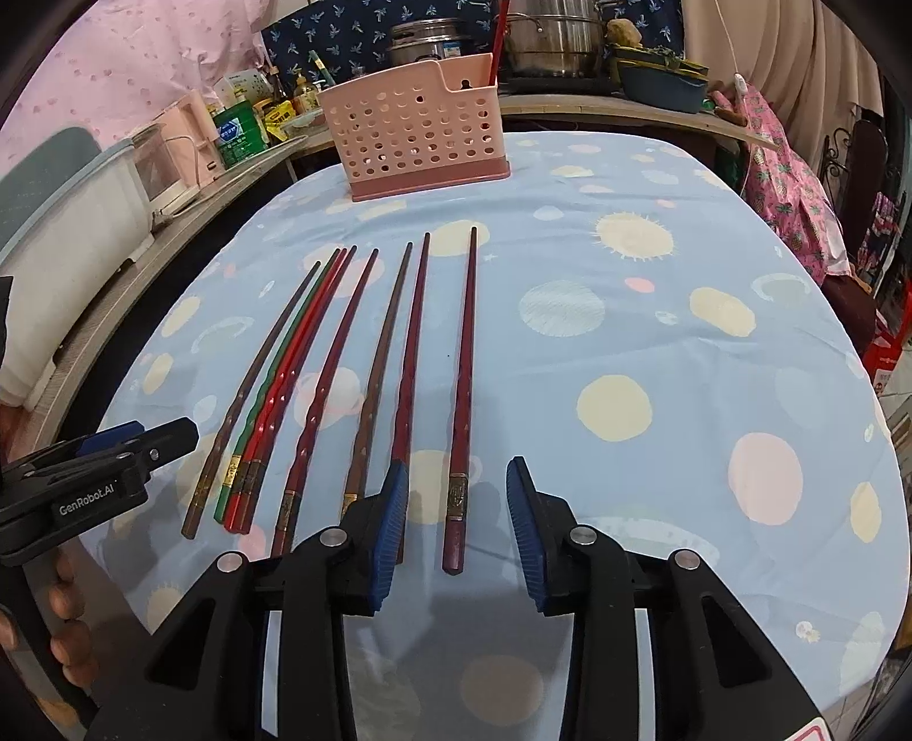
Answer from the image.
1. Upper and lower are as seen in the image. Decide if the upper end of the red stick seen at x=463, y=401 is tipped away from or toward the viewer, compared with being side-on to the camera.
Away.
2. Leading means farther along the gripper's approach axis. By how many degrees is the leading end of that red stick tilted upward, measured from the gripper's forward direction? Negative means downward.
39
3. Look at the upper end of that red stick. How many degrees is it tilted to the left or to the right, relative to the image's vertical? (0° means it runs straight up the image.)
4 degrees right.
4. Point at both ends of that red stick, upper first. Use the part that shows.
x=474, y=227 and x=451, y=574
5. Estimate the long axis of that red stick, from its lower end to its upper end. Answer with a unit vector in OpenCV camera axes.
(0.07, -0.78, 0.62)
